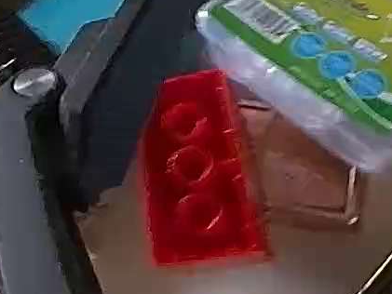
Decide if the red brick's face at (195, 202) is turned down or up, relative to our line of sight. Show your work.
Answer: Normal (right, down, forward): (-0.35, -0.39, -0.85)
Result: up
